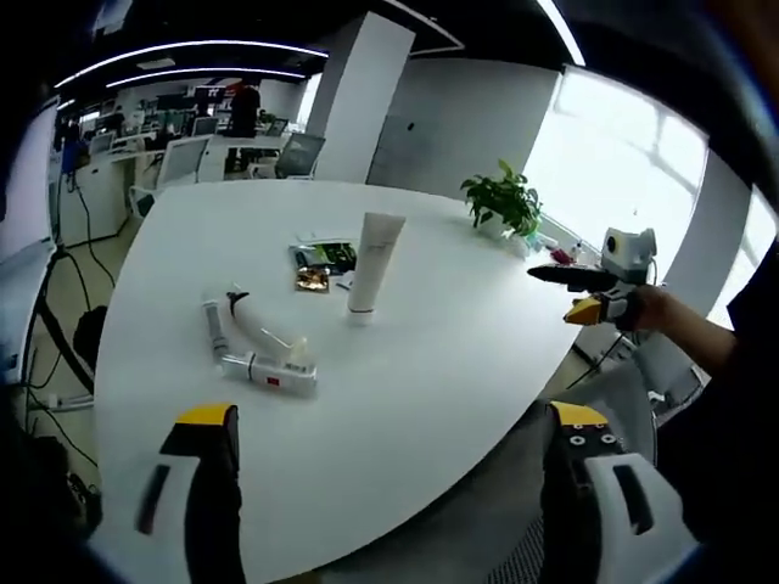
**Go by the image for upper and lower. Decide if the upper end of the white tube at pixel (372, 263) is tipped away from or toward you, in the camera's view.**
Toward.

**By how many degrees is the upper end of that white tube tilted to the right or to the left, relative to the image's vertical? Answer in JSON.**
{"direction": "right", "degrees": 15}

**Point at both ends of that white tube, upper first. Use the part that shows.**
(386, 212) and (358, 314)

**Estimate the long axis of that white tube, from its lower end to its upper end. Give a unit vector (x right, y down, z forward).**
[0.27, -0.82, -0.51]

